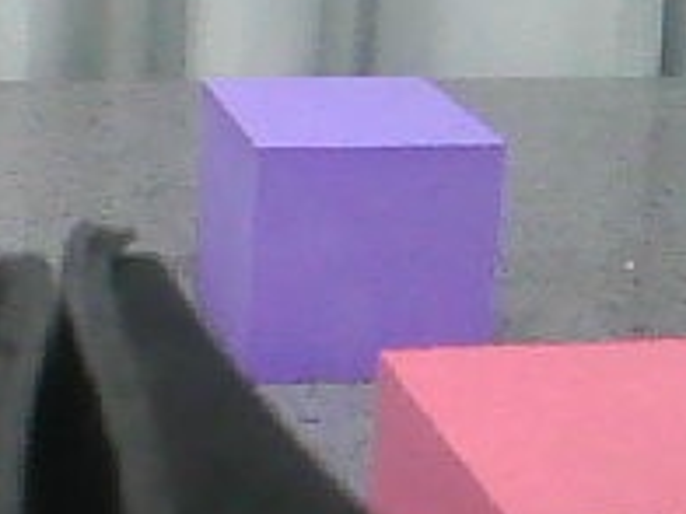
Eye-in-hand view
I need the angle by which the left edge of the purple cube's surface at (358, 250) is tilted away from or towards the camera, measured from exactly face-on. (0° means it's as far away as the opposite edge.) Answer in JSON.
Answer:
{"direction": "towards", "degrees": 16}
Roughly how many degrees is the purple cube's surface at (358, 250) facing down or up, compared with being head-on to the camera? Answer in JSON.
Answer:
{"direction": "down", "degrees": 22}
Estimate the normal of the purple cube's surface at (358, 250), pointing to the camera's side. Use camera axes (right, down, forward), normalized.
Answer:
x=0.26, y=0.36, z=-0.90
